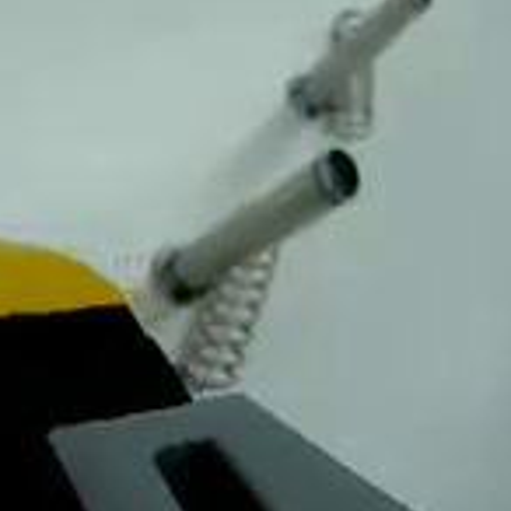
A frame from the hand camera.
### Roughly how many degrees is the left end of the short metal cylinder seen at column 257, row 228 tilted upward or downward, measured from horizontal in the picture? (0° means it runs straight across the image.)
32° downward.

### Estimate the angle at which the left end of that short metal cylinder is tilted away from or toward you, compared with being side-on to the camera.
43° away from me.

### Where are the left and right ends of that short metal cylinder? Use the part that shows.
column 156, row 286 and column 355, row 162

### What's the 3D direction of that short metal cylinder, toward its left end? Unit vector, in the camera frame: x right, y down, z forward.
x=-0.65, y=0.33, z=0.69

